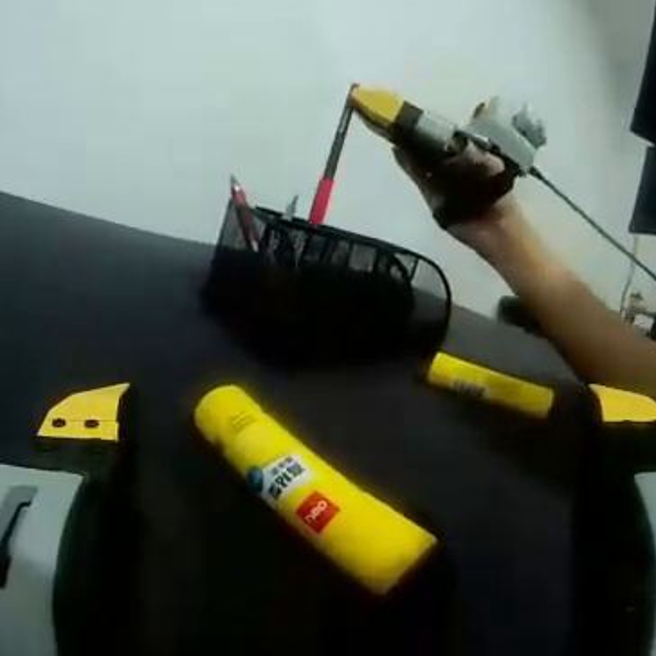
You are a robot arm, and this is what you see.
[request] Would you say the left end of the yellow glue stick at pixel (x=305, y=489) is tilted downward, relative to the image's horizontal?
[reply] No
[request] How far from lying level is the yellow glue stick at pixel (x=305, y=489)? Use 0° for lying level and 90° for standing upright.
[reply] 2 degrees
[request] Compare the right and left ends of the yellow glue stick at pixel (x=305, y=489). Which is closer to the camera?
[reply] The right end
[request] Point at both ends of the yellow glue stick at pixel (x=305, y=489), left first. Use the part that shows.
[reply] (x=204, y=397) and (x=418, y=565)
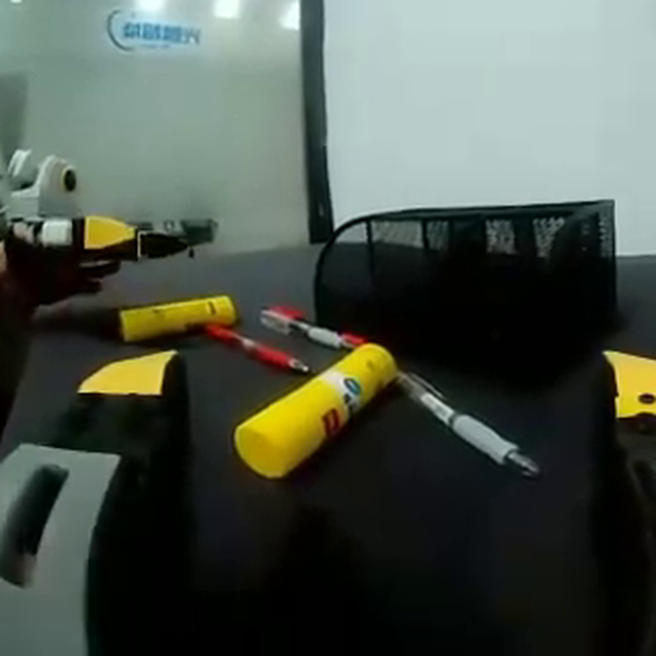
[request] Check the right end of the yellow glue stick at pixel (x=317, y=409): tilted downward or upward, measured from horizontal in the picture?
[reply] Upward
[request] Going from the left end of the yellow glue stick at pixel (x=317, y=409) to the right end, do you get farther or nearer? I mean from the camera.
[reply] Farther
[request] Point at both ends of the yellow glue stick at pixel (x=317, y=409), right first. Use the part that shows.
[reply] (x=388, y=353) and (x=244, y=461)
